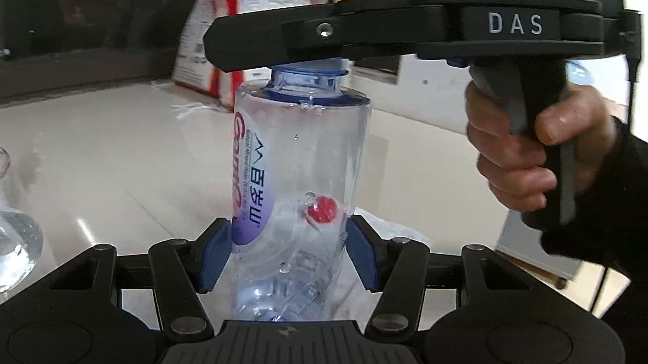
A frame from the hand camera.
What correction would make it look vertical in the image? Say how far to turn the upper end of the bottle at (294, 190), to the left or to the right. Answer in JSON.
{"turn": "left", "degrees": 6}
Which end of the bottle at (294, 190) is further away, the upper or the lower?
The lower end
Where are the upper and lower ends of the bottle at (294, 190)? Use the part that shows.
(307, 55) and (279, 324)
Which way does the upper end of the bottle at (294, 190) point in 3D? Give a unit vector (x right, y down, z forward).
(0.12, -0.94, -0.32)
